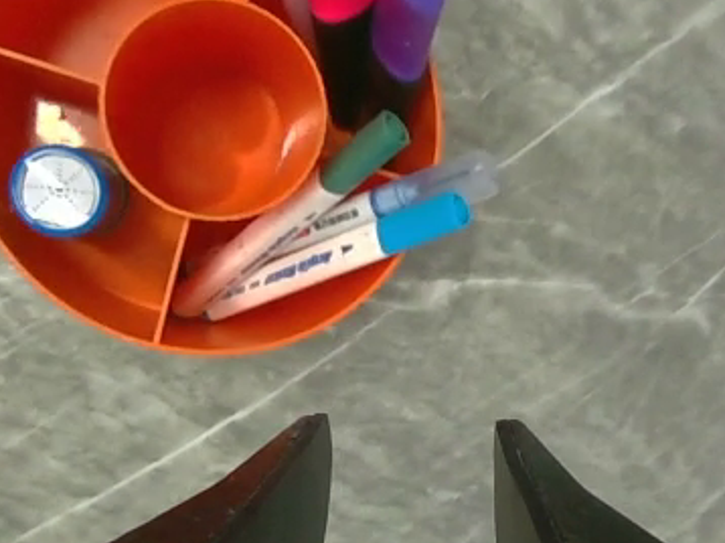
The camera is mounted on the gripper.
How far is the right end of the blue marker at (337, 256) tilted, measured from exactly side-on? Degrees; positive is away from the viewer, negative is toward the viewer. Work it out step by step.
Ends: right (468, 205); left (202, 310)
Axis, left to right (right, down, forward): [0.79, -0.30, -0.54]
Result: -35

